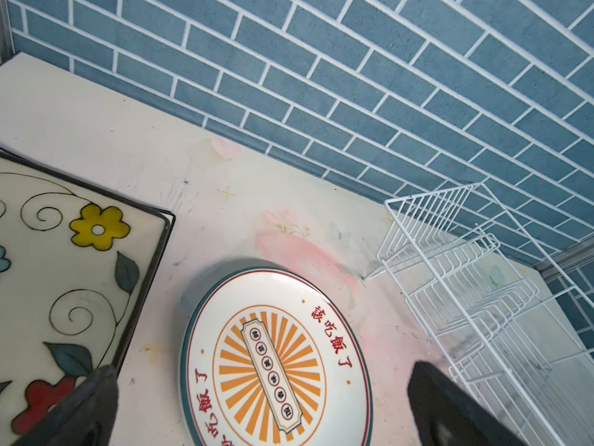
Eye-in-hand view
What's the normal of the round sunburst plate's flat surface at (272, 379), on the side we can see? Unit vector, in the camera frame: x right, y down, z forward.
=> [0.50, -0.55, -0.67]
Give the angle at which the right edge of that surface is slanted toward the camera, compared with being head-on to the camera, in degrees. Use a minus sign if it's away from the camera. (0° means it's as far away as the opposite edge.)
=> -27
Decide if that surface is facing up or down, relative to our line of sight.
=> up
